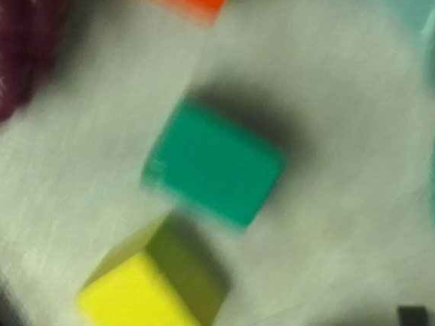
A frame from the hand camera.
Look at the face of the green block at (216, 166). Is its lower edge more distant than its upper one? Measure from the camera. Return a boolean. True
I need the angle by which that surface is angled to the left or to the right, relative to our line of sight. Right by 2°.
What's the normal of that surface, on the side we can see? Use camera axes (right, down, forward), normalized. [0.03, 0.14, -0.99]
